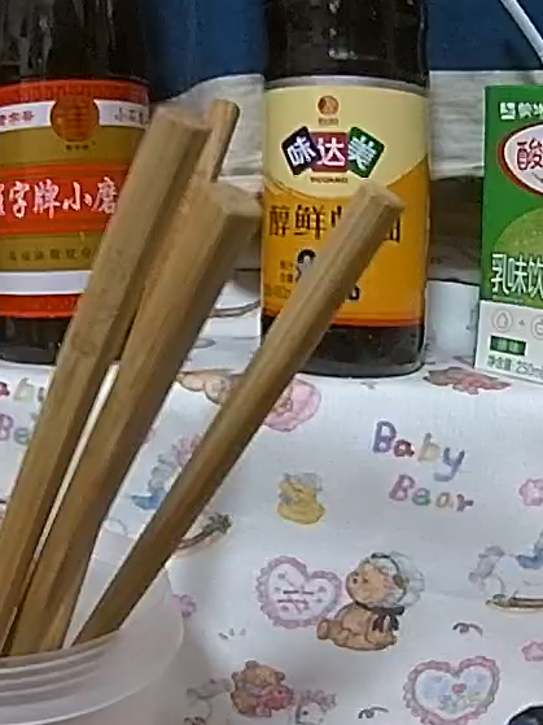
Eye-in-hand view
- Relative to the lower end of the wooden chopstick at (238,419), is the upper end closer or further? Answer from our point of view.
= closer
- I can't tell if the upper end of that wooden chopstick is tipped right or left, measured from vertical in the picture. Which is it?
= right
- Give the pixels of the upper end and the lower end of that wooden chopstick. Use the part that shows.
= (386,189) and (87,648)
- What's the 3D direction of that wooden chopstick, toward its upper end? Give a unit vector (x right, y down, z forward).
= [0.49, -0.76, -0.43]
